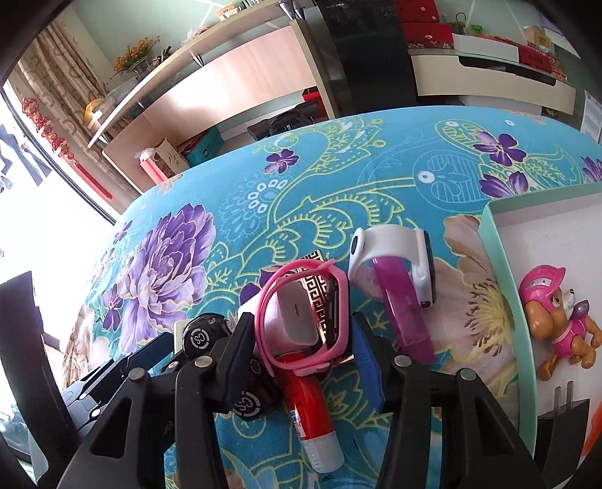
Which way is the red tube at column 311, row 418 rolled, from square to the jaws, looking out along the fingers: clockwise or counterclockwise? CCW.
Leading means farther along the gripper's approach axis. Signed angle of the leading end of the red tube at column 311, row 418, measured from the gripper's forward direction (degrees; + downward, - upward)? -42
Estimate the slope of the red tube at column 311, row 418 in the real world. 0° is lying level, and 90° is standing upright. 5°.
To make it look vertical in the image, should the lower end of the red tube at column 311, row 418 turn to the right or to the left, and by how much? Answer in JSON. {"turn": "left", "degrees": 22}
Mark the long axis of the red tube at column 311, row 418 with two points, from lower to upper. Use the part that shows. column 334, row 470 and column 290, row 363
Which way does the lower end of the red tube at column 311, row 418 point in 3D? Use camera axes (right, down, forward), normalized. (0.34, 0.76, -0.55)
